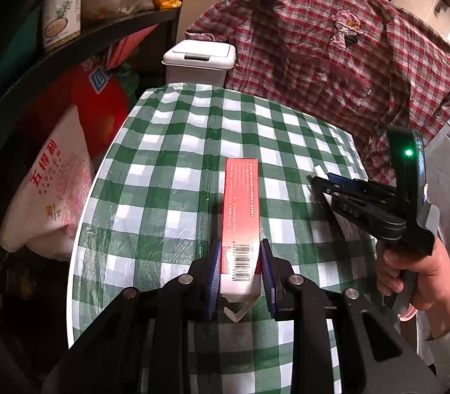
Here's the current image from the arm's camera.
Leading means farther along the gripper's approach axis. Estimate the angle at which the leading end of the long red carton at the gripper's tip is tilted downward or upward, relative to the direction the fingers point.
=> 50 degrees up
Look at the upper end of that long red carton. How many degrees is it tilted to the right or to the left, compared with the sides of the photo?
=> 0 degrees
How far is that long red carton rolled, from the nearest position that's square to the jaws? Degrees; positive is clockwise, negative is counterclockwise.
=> 0
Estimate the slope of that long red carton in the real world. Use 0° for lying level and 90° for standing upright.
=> 5 degrees
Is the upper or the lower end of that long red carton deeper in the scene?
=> Upper
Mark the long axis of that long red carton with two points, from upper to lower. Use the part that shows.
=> (241,158) and (240,321)
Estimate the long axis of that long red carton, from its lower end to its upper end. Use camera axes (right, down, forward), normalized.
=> x=0.04, y=-0.90, z=0.42
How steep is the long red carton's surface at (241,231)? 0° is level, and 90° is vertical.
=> 11 degrees
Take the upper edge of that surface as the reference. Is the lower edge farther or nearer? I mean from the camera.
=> Nearer
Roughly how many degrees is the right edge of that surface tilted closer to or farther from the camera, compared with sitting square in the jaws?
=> 4 degrees farther
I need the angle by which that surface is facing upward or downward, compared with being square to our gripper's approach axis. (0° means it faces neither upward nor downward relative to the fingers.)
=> 41 degrees up
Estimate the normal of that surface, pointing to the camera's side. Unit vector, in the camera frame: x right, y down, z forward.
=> x=0.01, y=-0.44, z=-0.90
